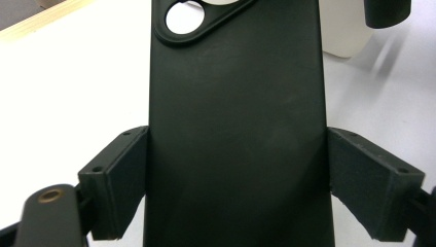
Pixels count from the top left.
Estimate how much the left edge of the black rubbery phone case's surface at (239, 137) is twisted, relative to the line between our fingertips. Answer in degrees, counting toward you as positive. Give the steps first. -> Normal (right, down, forward): (-0.08, -0.06, -0.99)
Line between the fingertips: (1.00, 0.00, 0.00)
Result: -5
